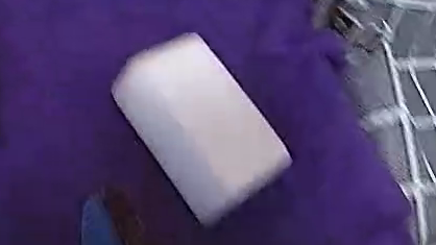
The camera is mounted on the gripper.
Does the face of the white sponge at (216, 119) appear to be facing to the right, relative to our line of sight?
Yep.

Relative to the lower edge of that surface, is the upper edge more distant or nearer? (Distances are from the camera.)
More distant.

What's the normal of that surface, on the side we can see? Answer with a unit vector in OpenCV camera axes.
x=0.45, y=-0.49, z=-0.74

